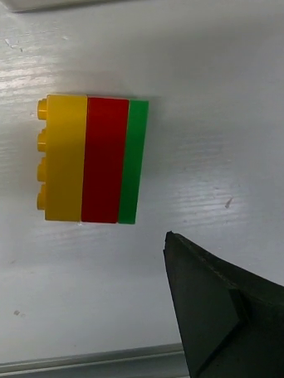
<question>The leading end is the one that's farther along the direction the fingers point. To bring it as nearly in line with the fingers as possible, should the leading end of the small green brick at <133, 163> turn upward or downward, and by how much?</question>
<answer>Turn it 60° downward</answer>
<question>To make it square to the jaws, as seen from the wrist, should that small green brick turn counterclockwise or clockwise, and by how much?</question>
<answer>Turn it 4° counterclockwise</answer>
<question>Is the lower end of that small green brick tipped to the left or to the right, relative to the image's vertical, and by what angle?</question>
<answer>7° to the left</answer>
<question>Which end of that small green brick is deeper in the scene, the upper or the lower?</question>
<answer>The lower end</answer>
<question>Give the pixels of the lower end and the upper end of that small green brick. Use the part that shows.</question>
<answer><126, 224> and <140, 101></answer>
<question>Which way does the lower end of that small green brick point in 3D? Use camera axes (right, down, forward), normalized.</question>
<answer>(-0.12, 0.95, 0.30)</answer>
